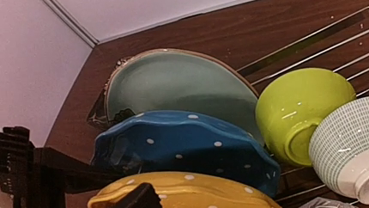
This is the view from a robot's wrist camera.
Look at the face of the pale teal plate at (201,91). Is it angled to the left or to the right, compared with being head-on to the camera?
To the left
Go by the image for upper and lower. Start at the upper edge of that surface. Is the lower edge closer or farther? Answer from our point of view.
Farther
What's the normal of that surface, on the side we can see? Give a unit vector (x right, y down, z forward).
x=-0.31, y=0.66, z=-0.69
